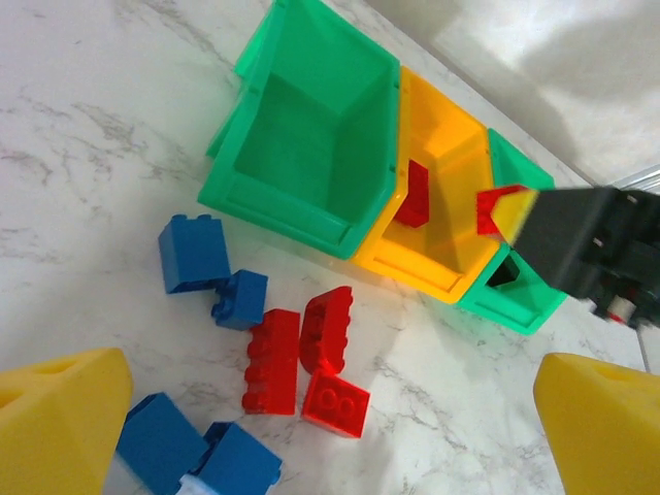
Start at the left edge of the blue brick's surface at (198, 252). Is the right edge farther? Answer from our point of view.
yes
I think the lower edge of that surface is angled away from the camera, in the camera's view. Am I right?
no
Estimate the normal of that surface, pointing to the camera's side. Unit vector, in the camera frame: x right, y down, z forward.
x=0.55, y=-0.33, z=-0.76
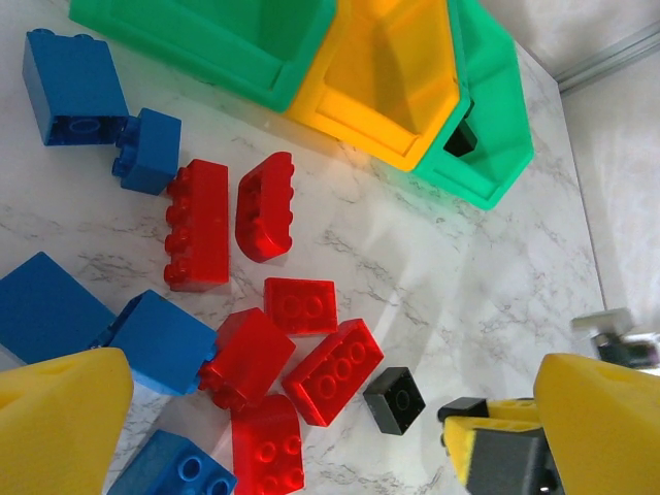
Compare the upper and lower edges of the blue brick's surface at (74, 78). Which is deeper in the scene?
the upper edge
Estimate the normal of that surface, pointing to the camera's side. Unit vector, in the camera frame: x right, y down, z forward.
x=0.62, y=-0.25, z=-0.74
